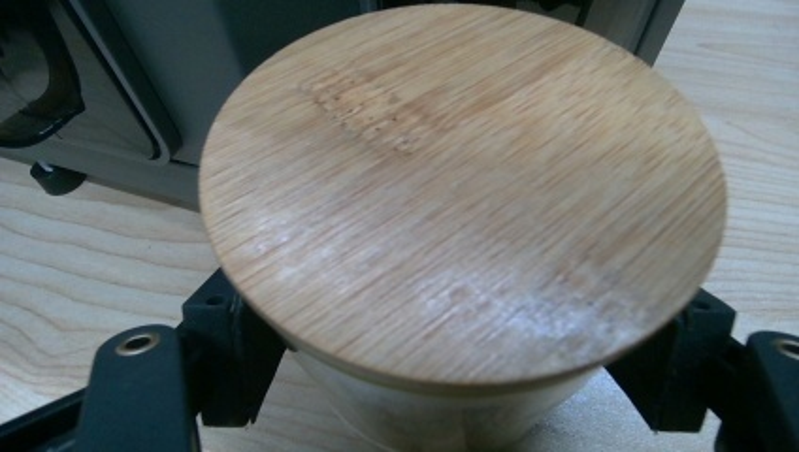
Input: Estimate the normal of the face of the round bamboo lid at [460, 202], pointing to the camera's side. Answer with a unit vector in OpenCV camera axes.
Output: x=-0.03, y=-0.52, z=-0.85
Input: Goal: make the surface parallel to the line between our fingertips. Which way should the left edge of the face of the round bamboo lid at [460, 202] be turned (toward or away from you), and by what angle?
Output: Turn it 2 degrees toward me
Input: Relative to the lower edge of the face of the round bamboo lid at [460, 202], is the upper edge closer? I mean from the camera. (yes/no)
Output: No
